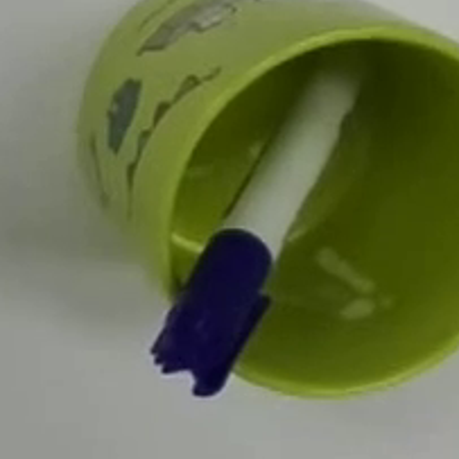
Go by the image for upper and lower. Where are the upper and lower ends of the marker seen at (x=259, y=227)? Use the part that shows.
(x=345, y=62) and (x=175, y=384)
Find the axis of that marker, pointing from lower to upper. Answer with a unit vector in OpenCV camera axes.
x=0.32, y=-0.61, z=0.72
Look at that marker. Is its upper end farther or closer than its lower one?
farther
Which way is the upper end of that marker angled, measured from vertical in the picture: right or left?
right
